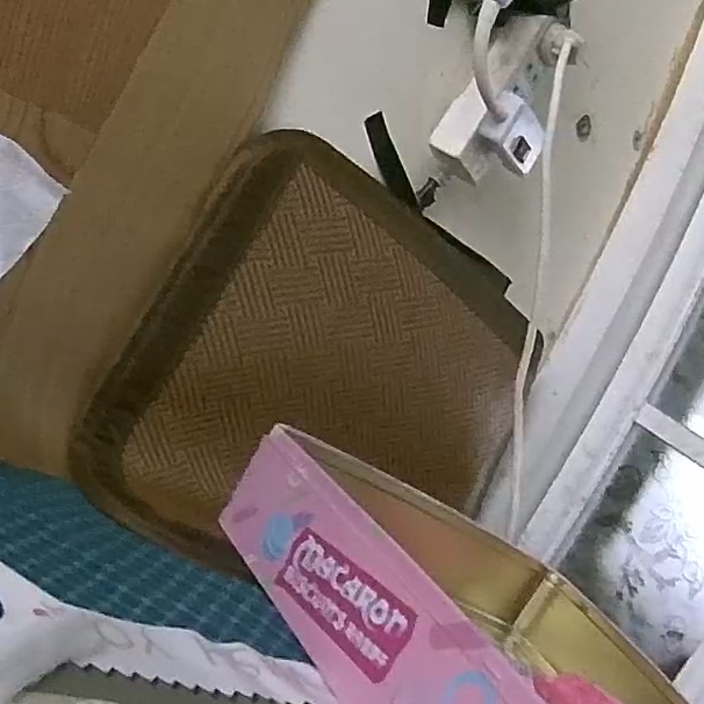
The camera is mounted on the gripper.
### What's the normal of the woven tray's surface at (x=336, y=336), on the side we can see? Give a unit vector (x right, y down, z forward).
(0.62, 0.23, -0.75)

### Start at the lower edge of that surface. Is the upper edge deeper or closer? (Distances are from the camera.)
Closer.

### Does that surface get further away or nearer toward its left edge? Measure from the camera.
Nearer.

